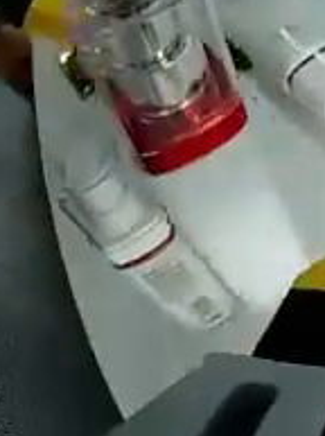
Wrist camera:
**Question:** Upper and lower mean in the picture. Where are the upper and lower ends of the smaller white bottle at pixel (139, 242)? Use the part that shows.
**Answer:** (66, 152) and (222, 321)

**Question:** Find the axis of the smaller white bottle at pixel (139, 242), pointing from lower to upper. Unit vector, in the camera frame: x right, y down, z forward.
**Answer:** [-0.42, -0.52, -0.74]

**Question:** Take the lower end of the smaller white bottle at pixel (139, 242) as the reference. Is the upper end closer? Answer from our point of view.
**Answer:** Yes.

